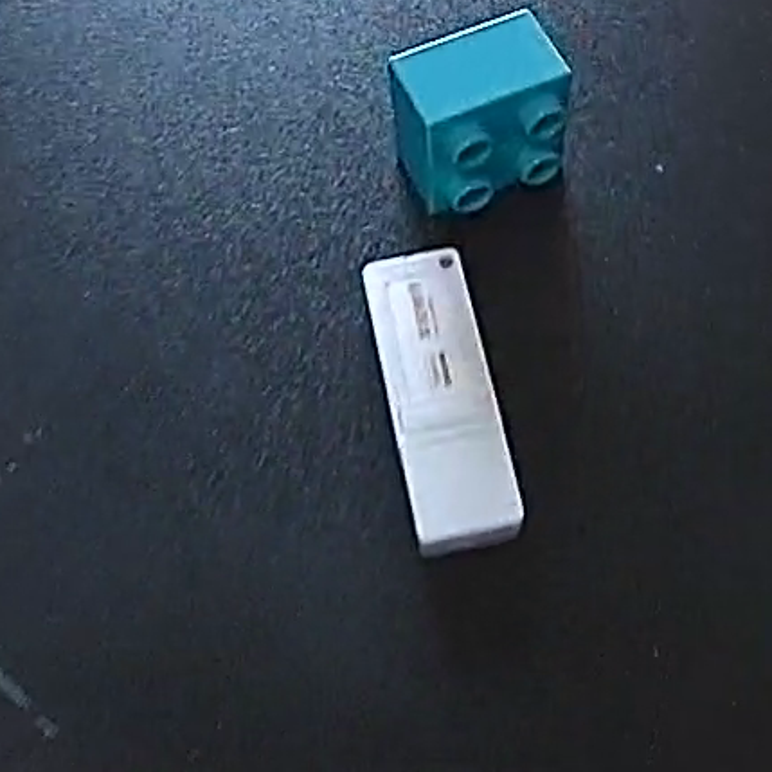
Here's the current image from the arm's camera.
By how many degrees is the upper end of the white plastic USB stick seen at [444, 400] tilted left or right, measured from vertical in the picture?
left by 14°

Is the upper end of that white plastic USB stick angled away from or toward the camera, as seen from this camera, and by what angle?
away from the camera by 23°

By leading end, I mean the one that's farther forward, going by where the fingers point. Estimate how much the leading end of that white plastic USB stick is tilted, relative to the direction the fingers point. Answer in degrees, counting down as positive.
-44

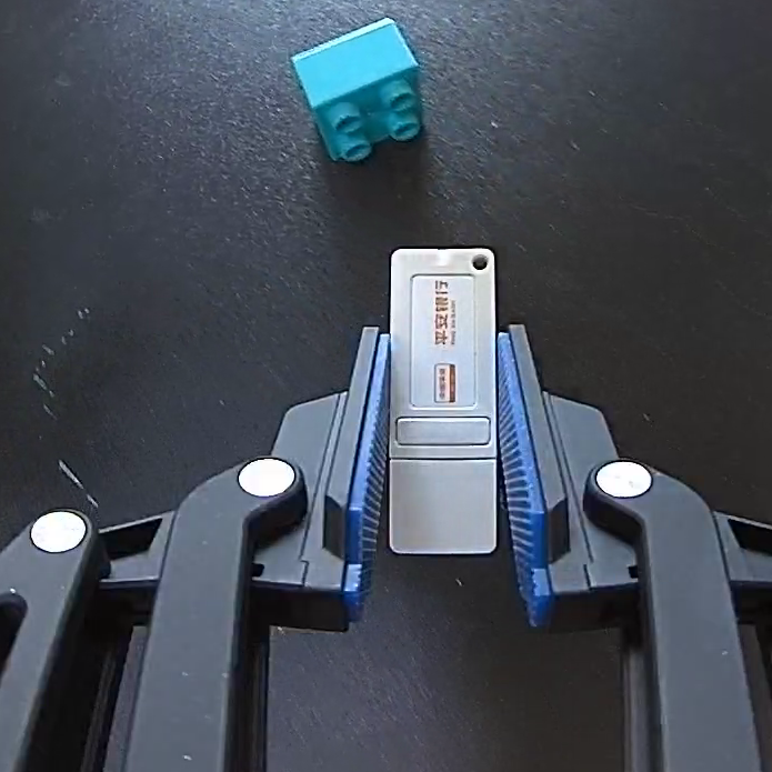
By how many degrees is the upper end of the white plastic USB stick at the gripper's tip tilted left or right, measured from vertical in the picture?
left by 1°

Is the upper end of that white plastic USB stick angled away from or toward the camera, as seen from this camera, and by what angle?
away from the camera by 3°

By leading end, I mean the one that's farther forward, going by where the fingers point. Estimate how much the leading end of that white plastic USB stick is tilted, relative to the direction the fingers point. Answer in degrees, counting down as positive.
-54

